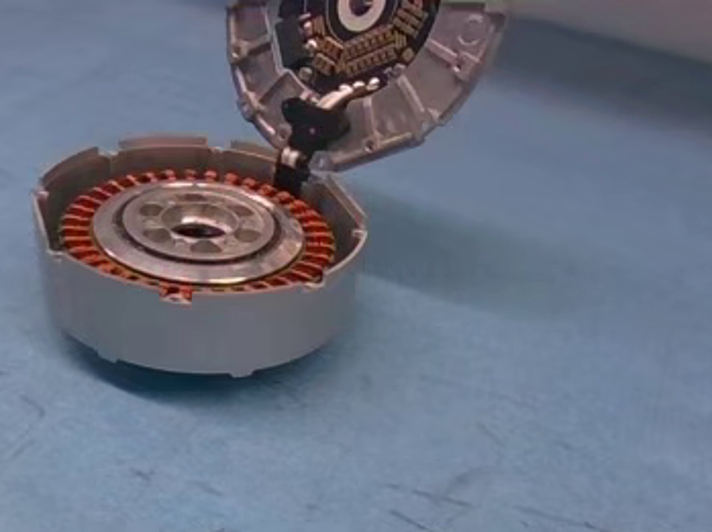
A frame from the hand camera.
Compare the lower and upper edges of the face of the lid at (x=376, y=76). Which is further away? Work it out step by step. Normal (right, down, forward): (-0.05, -0.23, -0.97)
Result: upper
